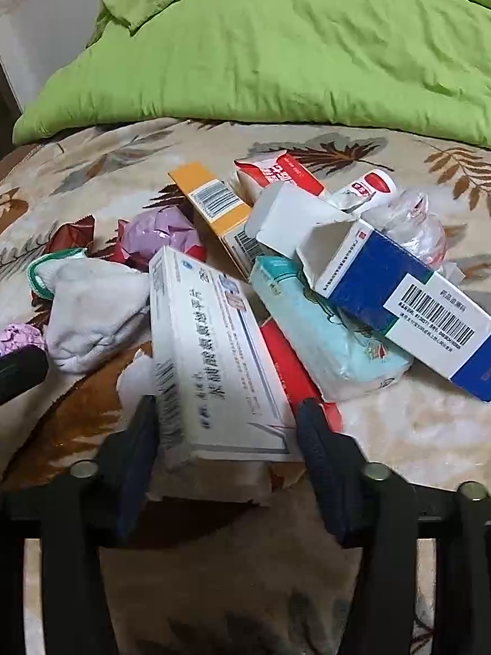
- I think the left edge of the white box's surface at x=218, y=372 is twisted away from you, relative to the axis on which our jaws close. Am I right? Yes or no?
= No.
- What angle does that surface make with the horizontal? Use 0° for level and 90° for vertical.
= 39°.
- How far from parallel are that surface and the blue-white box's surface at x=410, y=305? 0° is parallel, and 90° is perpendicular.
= 86°.
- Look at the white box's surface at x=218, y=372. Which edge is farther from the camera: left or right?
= The right edge.
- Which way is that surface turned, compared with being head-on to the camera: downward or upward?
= Upward.
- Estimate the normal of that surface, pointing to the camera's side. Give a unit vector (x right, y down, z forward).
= (0.51, -0.65, -0.56)
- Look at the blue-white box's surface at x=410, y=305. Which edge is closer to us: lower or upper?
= The upper edge.
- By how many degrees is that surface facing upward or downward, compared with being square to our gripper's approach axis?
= 10° downward.
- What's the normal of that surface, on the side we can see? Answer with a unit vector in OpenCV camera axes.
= (-0.27, 0.43, -0.86)
